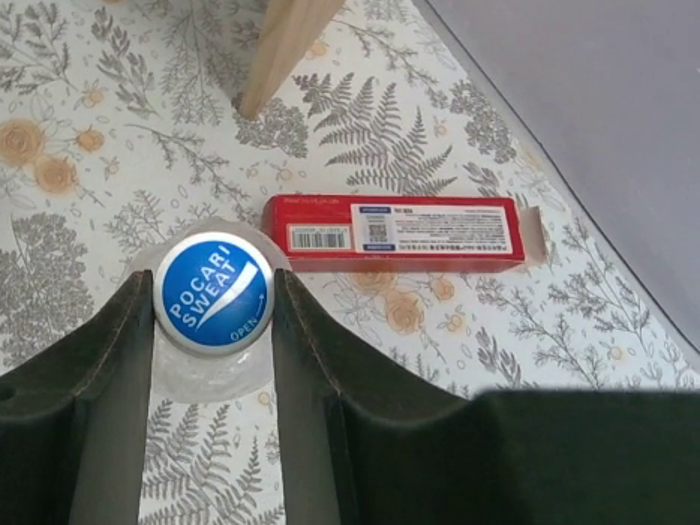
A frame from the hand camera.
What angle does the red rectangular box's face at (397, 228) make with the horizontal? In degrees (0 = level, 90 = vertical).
1°.
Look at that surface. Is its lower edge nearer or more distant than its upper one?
Nearer.
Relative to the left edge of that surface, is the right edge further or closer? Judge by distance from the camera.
Further.
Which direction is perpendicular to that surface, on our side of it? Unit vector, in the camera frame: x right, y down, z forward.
(0.33, -0.22, -0.92)
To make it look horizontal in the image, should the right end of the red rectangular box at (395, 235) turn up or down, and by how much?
0°.
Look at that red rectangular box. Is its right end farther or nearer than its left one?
Farther.
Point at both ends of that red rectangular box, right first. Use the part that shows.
(545, 235) and (262, 234)
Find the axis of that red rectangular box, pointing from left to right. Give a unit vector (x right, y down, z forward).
(0.94, -0.01, 0.33)
